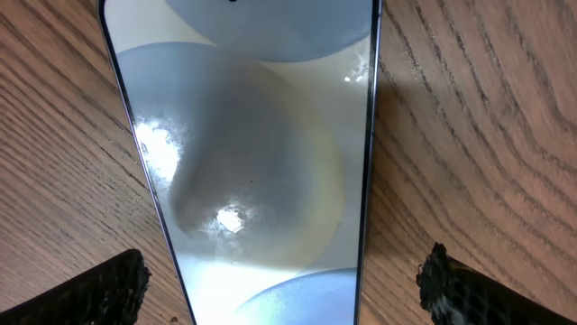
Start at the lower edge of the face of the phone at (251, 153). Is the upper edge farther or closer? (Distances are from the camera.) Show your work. Normal (right, down, forward): [-0.06, 0.41, -0.91]
Result: Closer.
